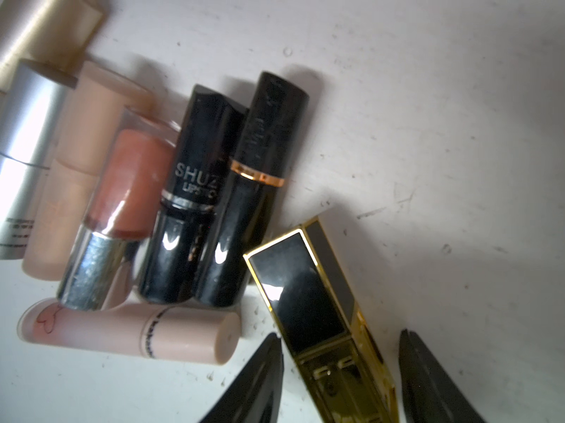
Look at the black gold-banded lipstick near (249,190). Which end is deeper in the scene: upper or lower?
Lower.
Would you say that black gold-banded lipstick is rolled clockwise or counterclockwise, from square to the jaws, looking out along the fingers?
CW.
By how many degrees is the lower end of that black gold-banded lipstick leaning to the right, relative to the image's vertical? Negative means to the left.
-20
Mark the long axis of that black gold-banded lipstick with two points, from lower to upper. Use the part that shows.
(207,305) and (288,81)
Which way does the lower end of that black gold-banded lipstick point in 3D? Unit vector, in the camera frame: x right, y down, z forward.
x=-0.36, y=0.90, z=0.24
